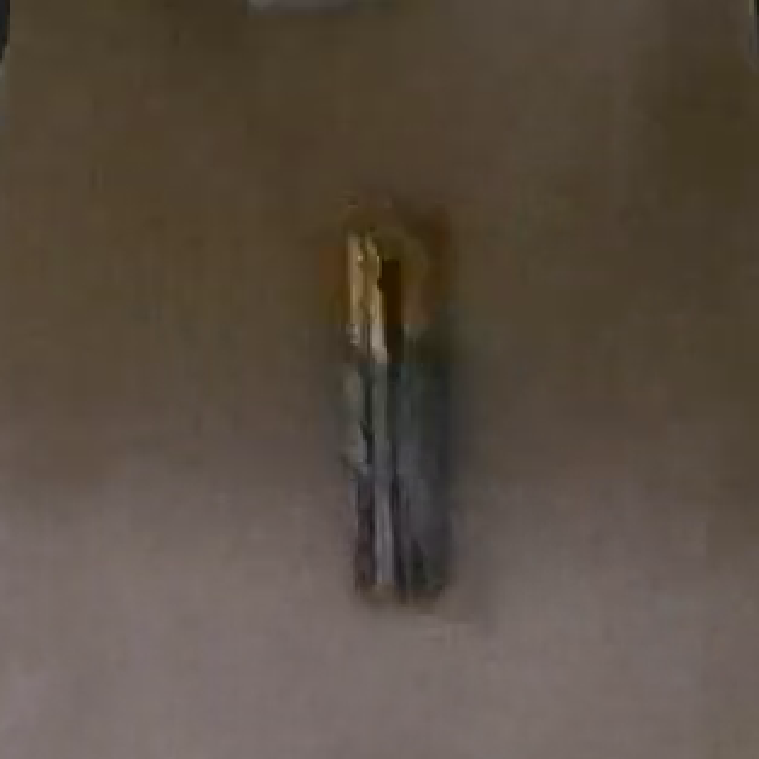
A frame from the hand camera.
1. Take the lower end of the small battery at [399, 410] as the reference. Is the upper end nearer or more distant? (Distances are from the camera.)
Nearer.
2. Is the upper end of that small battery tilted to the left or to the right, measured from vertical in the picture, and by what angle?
To the left by 2°.
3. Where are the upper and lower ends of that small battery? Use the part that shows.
[393, 211] and [405, 605]
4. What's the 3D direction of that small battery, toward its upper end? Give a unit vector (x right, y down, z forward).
[-0.03, -0.93, -0.37]
